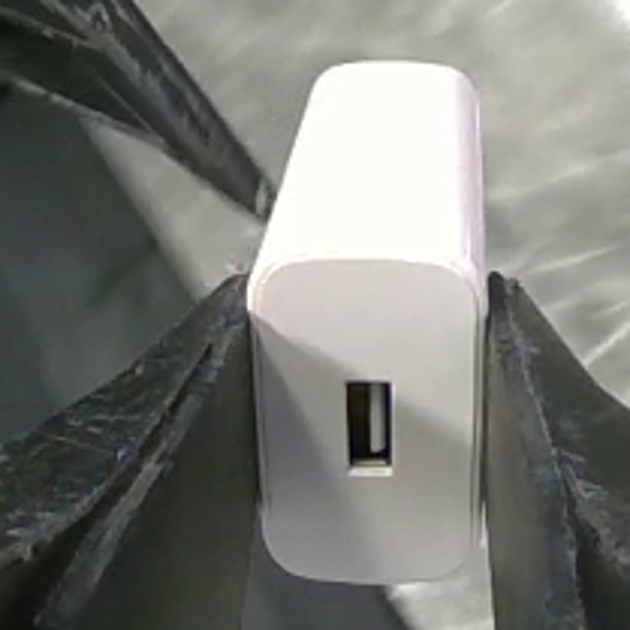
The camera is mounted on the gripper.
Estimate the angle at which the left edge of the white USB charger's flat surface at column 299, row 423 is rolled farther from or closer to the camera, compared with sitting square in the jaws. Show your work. Normal (right, down, forward): [-0.09, 0.50, -0.86]
Line between the fingertips: [1.00, 0.01, -0.09]
Result: 0°
